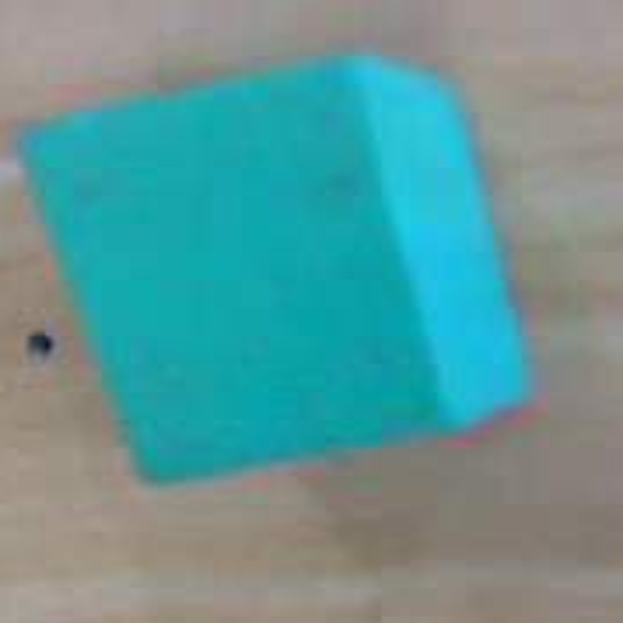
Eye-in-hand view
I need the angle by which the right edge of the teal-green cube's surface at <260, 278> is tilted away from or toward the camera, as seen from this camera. Toward by 22 degrees
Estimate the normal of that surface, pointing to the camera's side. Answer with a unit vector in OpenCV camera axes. (-0.35, 0.07, -0.94)
